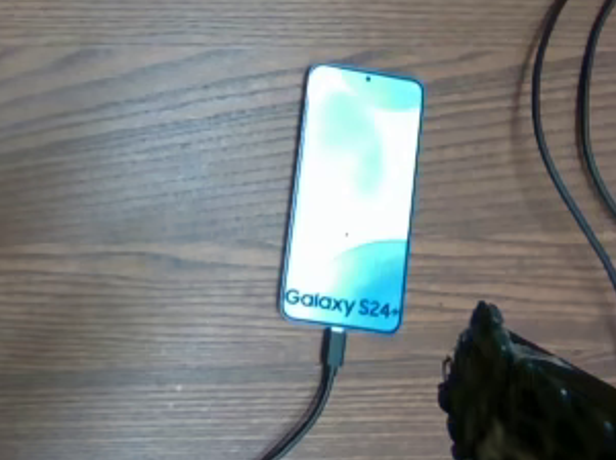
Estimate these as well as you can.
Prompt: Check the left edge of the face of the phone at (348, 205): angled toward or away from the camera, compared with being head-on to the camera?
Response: toward

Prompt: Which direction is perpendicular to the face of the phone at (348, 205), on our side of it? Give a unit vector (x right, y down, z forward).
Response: x=0.30, y=0.03, z=-0.95

